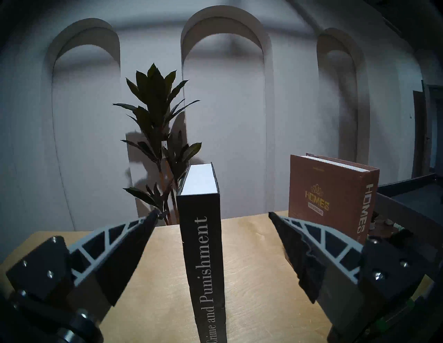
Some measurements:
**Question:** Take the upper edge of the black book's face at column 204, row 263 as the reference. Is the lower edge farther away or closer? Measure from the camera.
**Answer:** Farther away.

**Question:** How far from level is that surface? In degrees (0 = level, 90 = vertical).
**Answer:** 90°.

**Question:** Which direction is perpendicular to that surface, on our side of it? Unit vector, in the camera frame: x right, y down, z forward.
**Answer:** (0.10, 0.22, -0.97)

